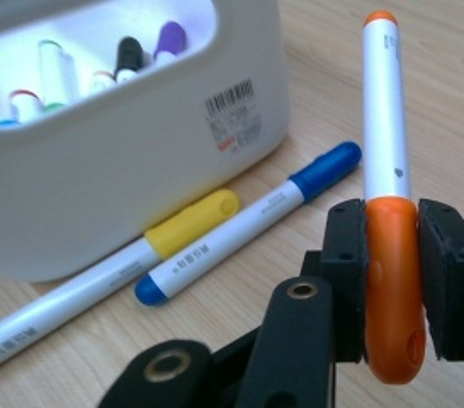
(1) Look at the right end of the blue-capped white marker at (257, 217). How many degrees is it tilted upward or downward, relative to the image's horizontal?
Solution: upward by 35 degrees
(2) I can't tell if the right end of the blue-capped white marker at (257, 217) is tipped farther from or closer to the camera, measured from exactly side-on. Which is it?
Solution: farther from the camera
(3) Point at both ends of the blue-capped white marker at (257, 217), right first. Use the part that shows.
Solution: (358, 146) and (139, 300)
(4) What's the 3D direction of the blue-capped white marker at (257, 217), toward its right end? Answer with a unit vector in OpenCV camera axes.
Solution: (0.81, -0.56, 0.15)
